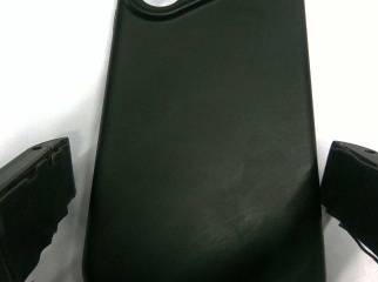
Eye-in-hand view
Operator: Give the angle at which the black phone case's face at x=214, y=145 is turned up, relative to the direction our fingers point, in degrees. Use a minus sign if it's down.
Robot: 33
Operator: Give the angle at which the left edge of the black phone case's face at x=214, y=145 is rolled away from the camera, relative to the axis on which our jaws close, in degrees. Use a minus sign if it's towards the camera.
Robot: 0
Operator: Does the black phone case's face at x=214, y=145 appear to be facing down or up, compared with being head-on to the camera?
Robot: up
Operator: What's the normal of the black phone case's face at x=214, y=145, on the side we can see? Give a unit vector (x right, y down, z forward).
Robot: [0.05, -0.24, -0.97]
